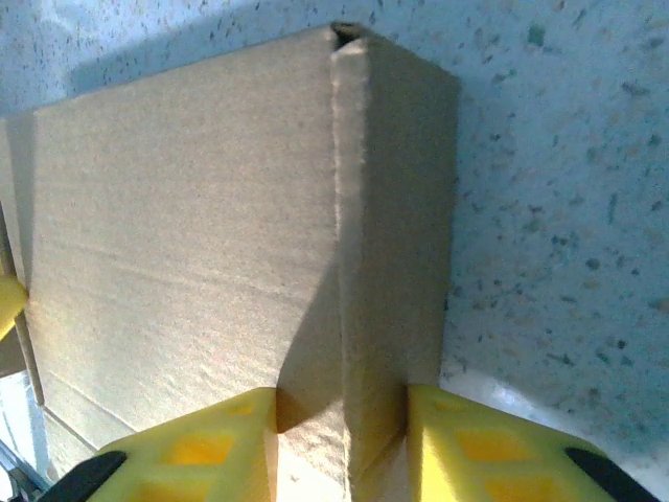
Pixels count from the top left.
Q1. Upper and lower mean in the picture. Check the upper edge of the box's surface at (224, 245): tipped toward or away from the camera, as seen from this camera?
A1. toward the camera

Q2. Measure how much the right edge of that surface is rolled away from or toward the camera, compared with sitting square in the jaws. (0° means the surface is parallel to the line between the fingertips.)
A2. toward the camera by 36 degrees

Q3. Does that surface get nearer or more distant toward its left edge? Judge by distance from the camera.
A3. more distant

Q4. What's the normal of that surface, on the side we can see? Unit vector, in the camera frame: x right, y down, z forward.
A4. [-0.60, 0.18, -0.78]

